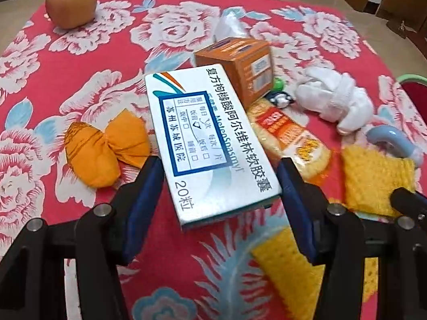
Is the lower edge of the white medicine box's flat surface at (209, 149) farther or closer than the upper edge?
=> closer
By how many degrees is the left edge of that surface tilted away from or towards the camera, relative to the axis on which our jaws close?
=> 7 deg towards
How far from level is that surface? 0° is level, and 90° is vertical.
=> 1 deg
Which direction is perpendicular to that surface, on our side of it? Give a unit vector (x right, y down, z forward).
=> x=0.10, y=-0.47, z=-0.88
